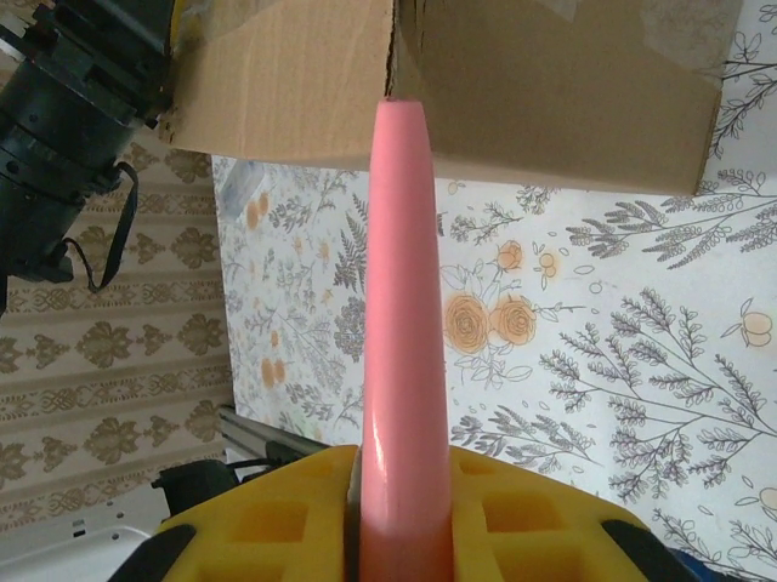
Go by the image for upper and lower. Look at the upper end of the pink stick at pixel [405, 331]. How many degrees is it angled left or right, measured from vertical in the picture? left by 1 degree
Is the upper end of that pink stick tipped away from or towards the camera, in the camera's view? away from the camera
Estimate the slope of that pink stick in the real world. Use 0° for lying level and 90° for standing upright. 15 degrees
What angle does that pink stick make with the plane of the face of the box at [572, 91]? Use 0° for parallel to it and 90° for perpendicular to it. 29 degrees
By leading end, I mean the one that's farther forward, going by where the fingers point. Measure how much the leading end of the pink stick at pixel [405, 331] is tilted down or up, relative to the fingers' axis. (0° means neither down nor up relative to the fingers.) up by 46 degrees
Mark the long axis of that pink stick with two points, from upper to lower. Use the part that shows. [400, 100] and [410, 581]
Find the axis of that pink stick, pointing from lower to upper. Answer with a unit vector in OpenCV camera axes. [-0.01, -0.94, 0.33]
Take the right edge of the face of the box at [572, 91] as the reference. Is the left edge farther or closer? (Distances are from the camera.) closer
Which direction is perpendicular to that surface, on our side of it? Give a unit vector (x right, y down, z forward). [0.57, 0.23, -0.79]
